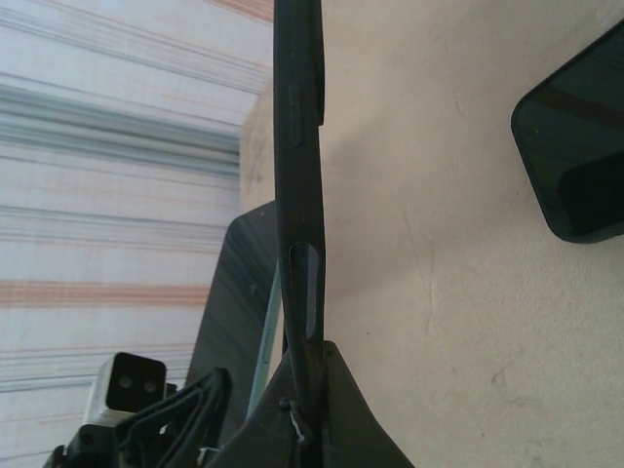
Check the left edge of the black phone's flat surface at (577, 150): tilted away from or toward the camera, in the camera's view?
away
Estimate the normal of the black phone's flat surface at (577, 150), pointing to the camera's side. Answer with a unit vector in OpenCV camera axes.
x=-0.88, y=-0.06, z=-0.46
